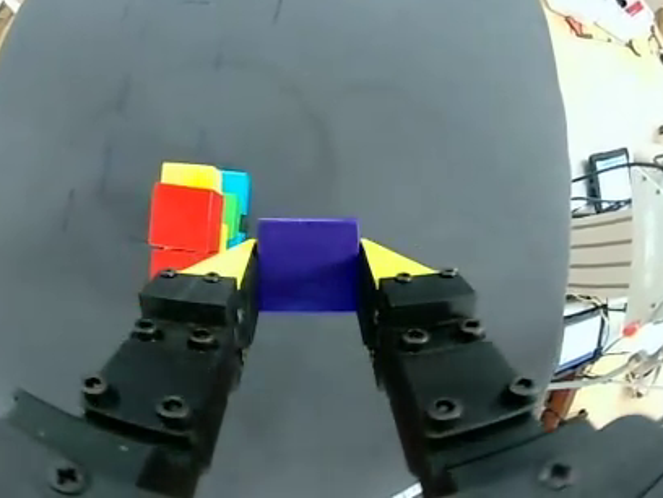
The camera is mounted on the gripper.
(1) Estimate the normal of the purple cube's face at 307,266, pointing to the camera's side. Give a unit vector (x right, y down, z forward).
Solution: x=0.10, y=0.13, z=-0.99
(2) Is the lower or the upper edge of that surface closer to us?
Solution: the upper edge
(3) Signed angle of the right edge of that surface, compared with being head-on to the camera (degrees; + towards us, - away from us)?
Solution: -2
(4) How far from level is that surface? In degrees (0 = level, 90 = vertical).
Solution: 6°
